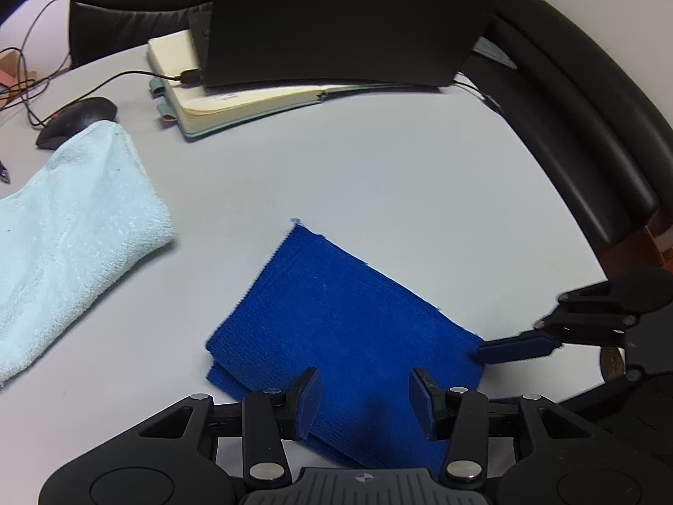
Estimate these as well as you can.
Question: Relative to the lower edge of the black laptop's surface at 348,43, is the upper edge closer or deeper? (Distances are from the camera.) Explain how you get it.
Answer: Normal (right, down, forward): x=0.43, y=0.82, z=-0.37
Result: closer

